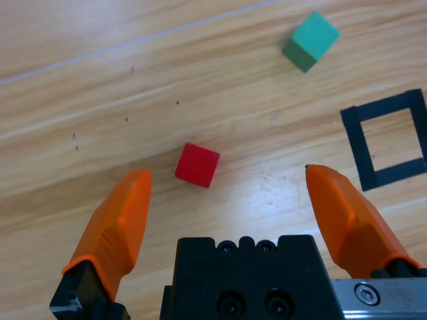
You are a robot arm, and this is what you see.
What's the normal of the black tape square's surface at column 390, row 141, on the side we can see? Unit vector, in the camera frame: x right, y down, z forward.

(-0.02, -0.01, -1.00)

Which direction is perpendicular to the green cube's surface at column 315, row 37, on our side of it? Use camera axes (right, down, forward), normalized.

(-0.03, -0.01, -1.00)

